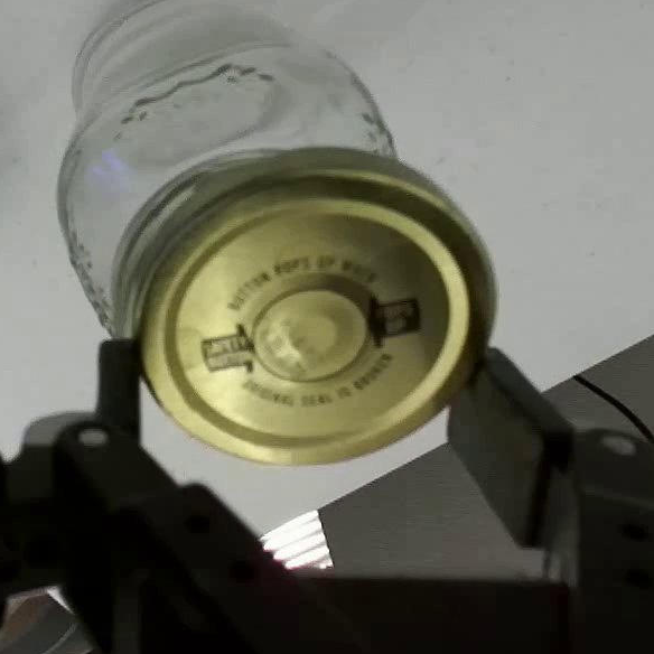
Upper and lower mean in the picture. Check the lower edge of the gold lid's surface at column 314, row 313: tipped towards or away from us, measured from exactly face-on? away from us
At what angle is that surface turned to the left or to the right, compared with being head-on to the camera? 9 degrees to the right
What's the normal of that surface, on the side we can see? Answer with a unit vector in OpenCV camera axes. (0.16, 0.40, -0.90)
